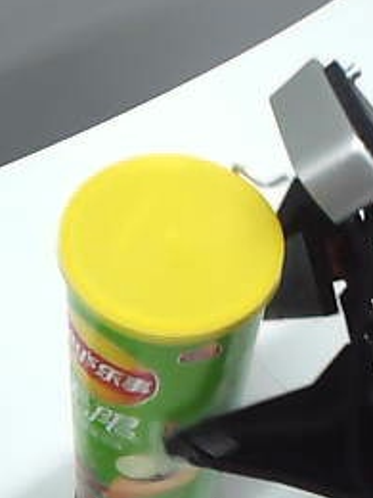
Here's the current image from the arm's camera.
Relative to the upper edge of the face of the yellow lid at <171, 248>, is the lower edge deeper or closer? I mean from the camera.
Closer.
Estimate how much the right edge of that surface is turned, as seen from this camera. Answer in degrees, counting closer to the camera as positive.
-5
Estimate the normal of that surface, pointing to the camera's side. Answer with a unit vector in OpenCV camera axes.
(0.08, -0.59, -0.80)
